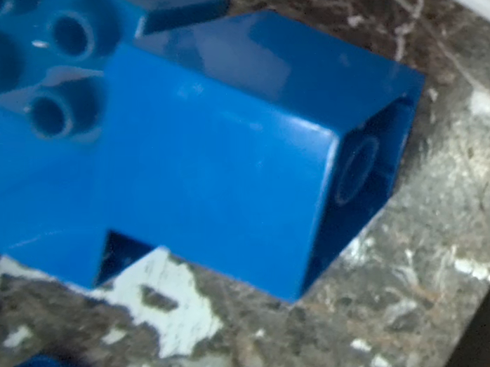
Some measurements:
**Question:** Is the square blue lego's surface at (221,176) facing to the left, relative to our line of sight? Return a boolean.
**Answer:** True

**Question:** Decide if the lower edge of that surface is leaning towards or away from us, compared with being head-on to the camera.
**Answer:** Away from us.

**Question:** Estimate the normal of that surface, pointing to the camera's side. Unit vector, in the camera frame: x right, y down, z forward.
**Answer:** x=-0.60, y=0.41, z=-0.69

